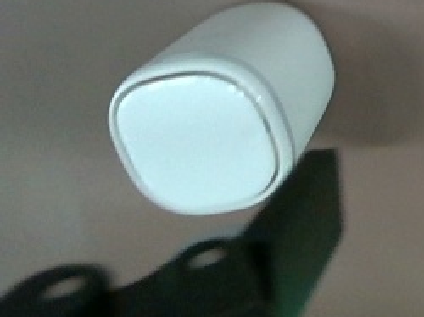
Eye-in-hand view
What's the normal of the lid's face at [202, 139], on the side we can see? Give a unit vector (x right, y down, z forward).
x=-0.38, y=0.62, z=-0.69
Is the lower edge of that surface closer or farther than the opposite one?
Farther
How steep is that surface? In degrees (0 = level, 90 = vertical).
3 degrees
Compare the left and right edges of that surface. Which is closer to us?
The right edge
